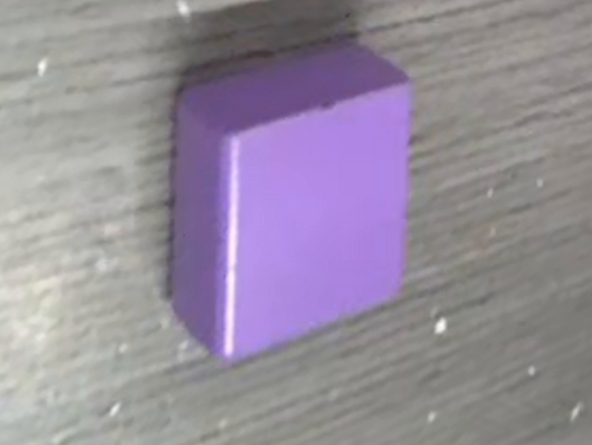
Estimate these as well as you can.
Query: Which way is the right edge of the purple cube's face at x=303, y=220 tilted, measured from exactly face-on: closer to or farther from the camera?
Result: Farther
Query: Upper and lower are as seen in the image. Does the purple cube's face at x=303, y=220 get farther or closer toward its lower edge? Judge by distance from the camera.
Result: Farther
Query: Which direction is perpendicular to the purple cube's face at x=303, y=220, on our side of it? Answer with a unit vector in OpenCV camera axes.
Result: (0.51, 0.39, -0.76)
